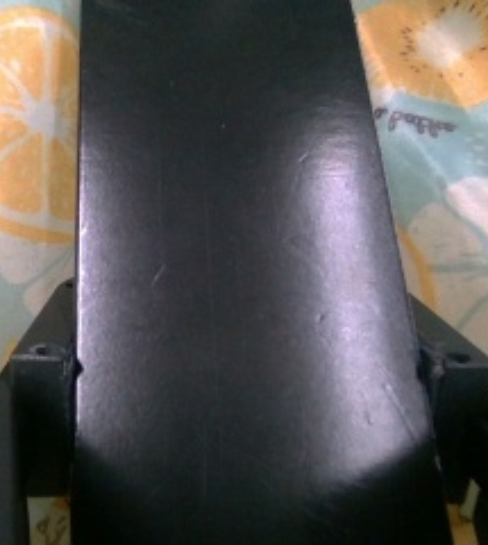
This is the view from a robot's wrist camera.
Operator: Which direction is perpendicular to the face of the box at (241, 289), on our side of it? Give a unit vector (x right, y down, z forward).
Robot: (0.15, -0.34, -0.93)
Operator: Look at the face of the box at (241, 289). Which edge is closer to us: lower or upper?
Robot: the lower edge
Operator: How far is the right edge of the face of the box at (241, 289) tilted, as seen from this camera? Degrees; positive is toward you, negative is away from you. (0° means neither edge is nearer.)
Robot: -9
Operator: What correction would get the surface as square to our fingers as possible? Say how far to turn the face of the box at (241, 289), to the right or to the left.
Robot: turn it to the left by 1°
